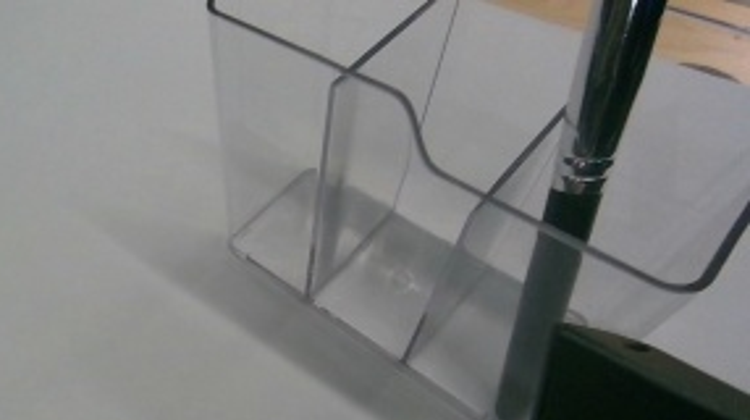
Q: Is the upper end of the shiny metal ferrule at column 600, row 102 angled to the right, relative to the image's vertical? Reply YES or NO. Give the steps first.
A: Ends: upper column 633, row 0; lower column 572, row 193
Result: YES
